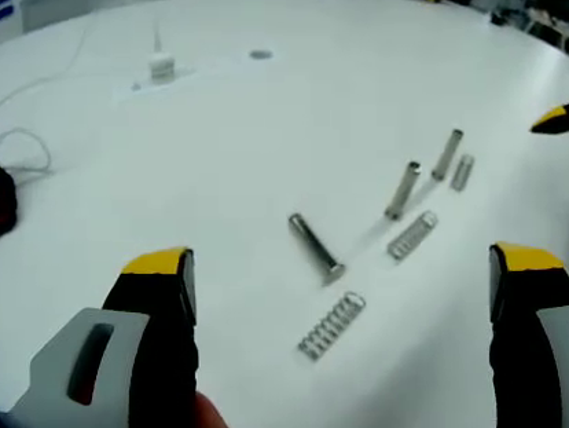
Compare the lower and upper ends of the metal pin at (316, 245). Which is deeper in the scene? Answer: Upper
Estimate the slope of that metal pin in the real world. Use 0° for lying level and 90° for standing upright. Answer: 0 degrees
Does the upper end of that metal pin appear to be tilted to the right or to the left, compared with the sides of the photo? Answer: Left
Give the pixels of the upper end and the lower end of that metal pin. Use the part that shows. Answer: (292, 214) and (340, 276)
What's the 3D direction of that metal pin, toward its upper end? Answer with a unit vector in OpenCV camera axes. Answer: [-0.49, -0.71, 0.51]
